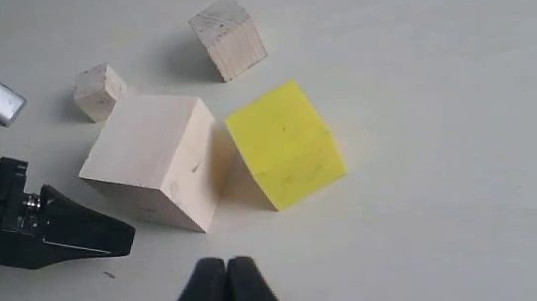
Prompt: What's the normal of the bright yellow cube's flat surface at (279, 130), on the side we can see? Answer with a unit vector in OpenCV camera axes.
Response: [-0.30, -0.50, -0.81]

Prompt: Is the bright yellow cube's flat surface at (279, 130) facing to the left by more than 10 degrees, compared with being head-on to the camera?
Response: Yes.

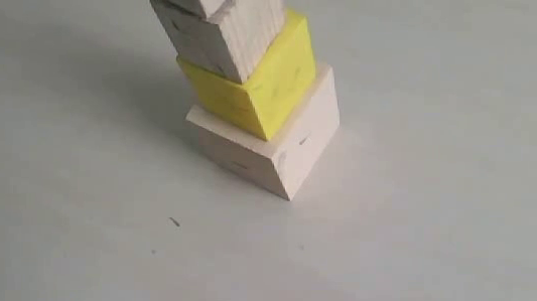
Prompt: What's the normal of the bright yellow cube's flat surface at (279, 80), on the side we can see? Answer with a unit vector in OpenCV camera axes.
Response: [0.80, 0.42, -0.43]

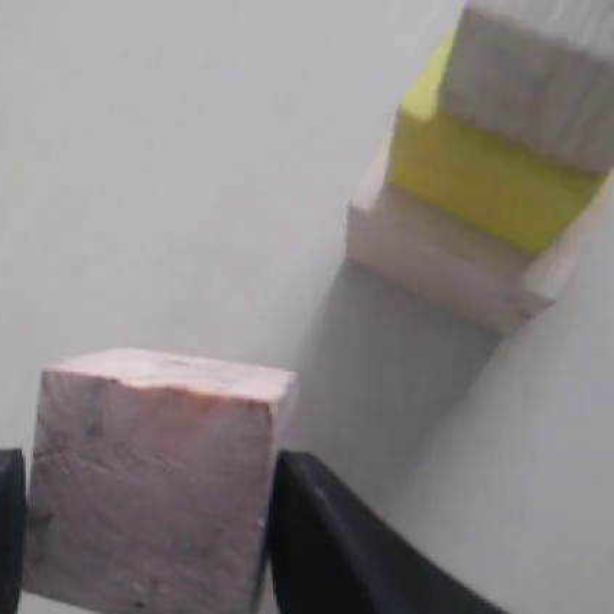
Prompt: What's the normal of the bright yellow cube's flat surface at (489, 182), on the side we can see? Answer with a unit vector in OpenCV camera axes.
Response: [-0.48, 0.85, -0.21]

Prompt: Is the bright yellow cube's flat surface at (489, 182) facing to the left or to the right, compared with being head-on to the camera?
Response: Left.

